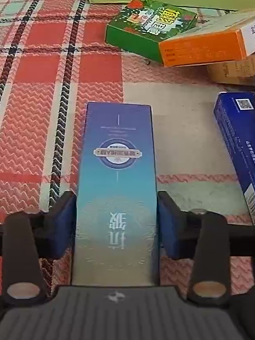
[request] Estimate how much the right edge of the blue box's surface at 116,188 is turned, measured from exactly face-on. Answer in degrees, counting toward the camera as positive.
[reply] -2
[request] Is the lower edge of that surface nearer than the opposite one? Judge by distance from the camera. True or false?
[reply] true
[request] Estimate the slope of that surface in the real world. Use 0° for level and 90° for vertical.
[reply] 2°
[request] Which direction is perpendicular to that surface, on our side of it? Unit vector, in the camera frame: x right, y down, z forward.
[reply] [0.05, -0.56, -0.83]
